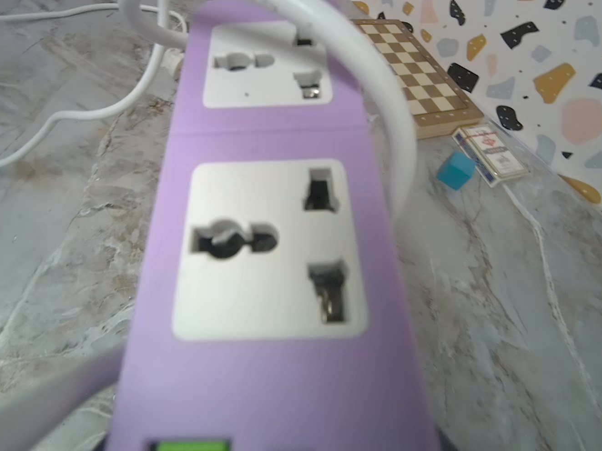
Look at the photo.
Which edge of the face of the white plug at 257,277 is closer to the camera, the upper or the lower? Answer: The lower edge.
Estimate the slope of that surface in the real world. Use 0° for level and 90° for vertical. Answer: 14 degrees.
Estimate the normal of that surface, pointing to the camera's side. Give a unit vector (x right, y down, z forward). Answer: [0.03, -0.37, -0.93]
